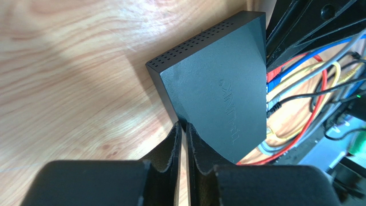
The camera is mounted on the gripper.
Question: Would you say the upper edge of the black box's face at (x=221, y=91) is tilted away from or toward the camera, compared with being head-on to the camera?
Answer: Toward the camera

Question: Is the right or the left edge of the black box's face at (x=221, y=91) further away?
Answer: The right edge

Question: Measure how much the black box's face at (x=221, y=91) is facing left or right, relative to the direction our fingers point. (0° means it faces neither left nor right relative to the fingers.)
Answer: 33° right

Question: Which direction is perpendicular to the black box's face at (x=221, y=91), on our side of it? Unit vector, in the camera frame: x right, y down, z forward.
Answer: [0.50, 0.41, -0.77]

